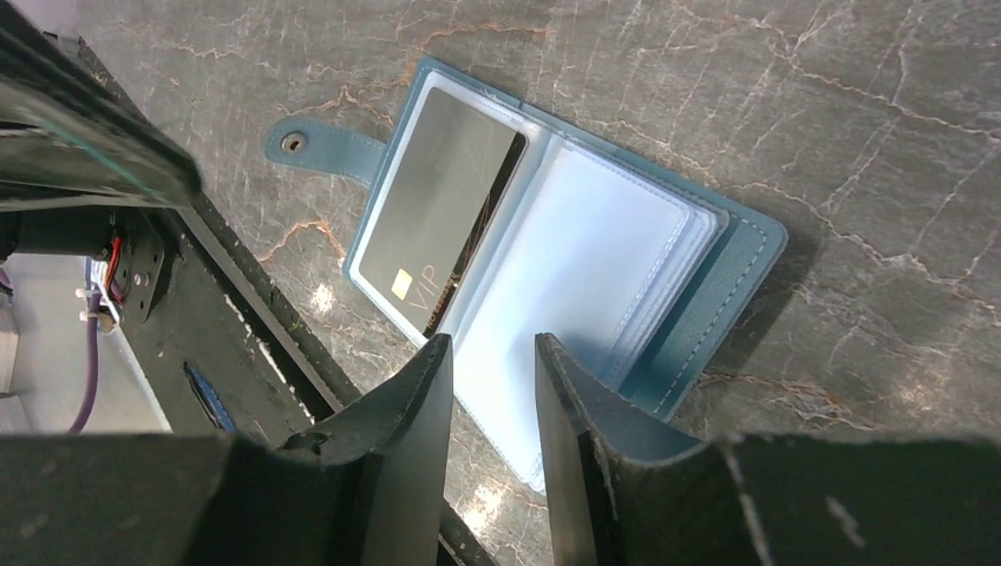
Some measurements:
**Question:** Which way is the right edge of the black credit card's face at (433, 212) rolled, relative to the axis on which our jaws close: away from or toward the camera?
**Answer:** toward

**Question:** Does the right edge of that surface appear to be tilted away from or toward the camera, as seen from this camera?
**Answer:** toward

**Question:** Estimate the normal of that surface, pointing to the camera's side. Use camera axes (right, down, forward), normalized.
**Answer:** x=-0.60, y=-0.01, z=-0.80

